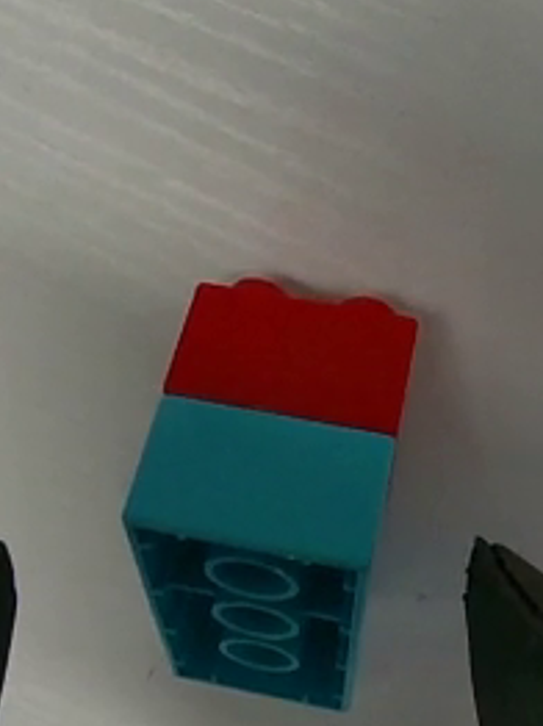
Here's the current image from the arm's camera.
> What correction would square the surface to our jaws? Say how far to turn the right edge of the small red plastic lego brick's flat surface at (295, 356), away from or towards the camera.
Turn it 1 degree away from the camera.
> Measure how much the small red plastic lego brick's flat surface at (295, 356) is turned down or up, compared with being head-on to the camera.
36 degrees up.
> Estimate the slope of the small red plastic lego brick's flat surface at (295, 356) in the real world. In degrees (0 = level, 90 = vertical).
61 degrees.
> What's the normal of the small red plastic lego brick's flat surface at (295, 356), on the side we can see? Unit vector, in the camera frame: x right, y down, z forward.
(-0.02, -0.59, -0.81)
